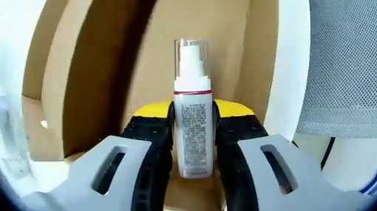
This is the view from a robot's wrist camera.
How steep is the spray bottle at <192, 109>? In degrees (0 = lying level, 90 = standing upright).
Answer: 2°.
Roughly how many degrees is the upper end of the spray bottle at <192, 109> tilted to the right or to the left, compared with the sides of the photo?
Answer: 3° left.
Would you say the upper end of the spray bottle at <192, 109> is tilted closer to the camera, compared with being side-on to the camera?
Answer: Yes.
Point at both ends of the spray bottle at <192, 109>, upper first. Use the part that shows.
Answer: <188, 39> and <197, 178>
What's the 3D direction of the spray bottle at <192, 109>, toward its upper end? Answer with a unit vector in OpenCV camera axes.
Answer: x=-0.05, y=-0.99, z=-0.15
